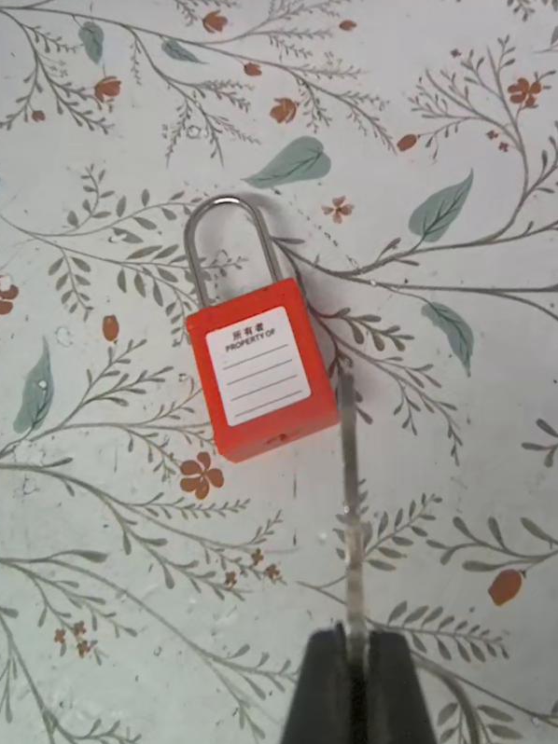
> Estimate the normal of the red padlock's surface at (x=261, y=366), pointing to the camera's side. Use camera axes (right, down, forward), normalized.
x=-0.19, y=-0.25, z=-0.95
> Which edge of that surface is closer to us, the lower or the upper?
The lower edge
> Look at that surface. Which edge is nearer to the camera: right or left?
The right edge
